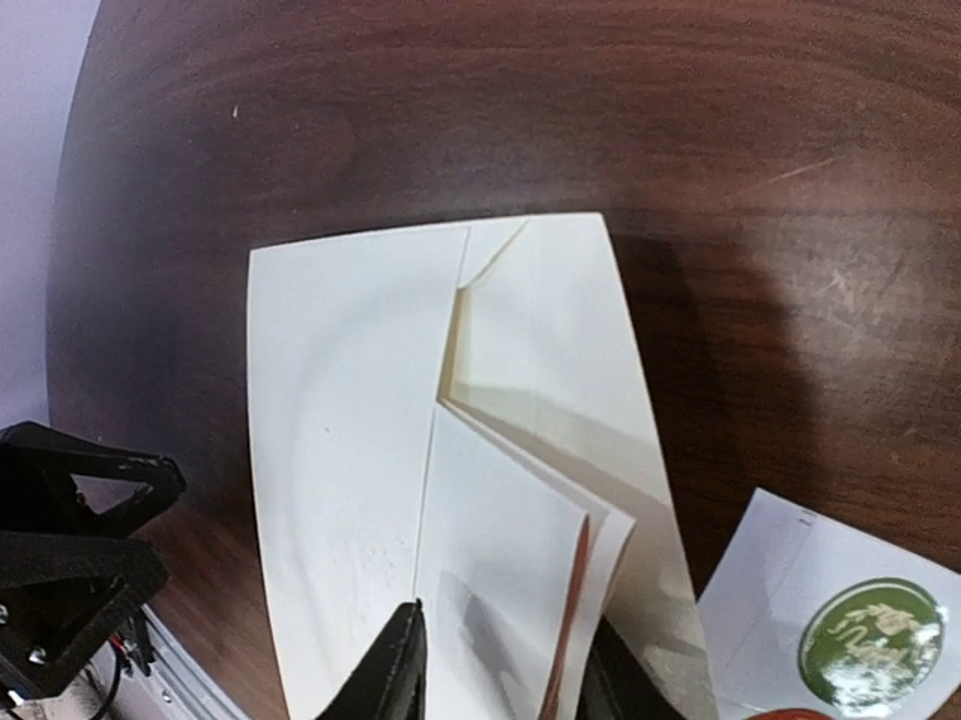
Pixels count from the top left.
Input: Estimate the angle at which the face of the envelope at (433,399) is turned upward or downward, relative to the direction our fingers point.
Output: 23 deg upward
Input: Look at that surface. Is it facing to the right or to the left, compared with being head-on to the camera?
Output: to the left
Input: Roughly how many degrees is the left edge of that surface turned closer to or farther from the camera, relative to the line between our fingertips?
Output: 32 deg farther from the camera
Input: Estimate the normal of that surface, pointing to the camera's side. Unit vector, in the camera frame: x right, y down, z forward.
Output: (-0.56, 0.02, -0.83)
